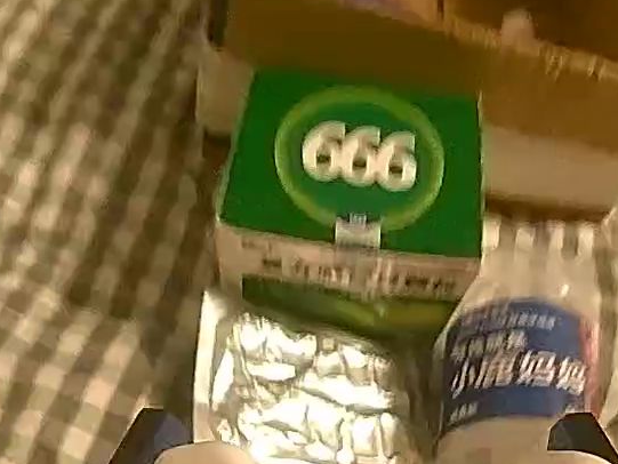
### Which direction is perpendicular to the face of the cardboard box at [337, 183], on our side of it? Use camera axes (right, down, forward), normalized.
x=0.07, y=-0.47, z=-0.88

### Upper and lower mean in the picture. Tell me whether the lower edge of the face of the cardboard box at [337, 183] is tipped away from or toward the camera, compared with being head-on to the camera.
Toward

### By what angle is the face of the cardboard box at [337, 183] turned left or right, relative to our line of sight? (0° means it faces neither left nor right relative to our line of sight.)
Right by 7 degrees

